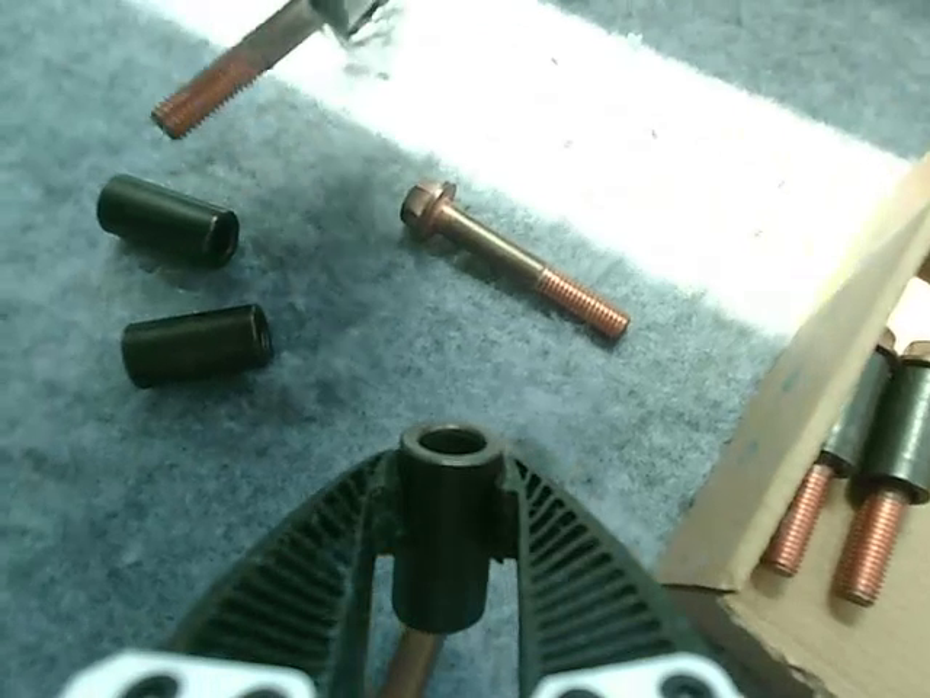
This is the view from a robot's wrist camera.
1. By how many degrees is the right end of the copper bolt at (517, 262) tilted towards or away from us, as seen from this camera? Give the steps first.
Ends: right (626, 329); left (407, 195)
Axis, left to right (right, down, forward): (0.84, 0.53, -0.09)
Result: 5 degrees towards.
